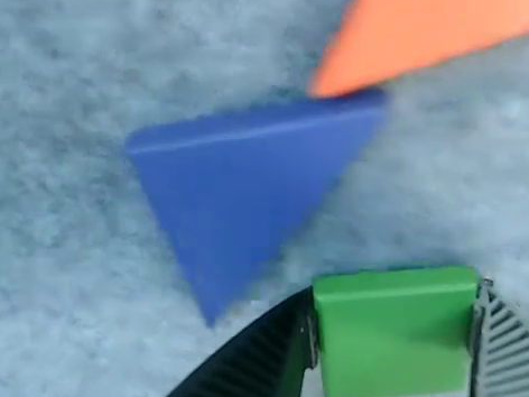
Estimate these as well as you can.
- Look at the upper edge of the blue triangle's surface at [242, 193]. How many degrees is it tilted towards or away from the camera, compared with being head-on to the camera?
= 33° towards the camera.
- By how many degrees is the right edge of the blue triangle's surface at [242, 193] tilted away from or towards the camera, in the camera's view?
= 8° towards the camera.
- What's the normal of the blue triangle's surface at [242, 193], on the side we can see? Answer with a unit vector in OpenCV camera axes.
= (-0.09, 0.55, -0.83)
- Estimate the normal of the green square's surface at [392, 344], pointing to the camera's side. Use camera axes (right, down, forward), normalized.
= (-0.09, 0.54, -0.84)
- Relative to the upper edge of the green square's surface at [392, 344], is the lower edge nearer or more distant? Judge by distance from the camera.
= More distant.
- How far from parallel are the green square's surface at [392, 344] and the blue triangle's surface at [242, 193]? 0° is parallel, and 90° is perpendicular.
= 1°.
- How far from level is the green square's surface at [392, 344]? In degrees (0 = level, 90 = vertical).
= 2°.
